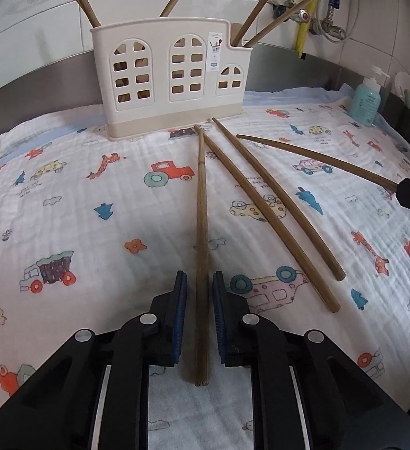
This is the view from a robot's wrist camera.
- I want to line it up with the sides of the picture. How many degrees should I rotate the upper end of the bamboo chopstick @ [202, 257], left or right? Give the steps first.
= Ends: upper [201, 126]; lower [202, 386]
Result: 0°
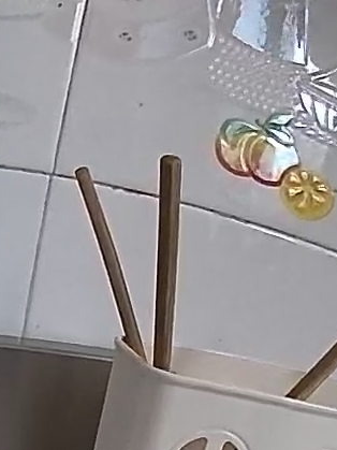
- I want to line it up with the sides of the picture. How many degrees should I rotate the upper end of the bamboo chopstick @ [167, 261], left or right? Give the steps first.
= Ends: upper [171, 155]; lower [161, 368]
Result: Turn it left by 3°
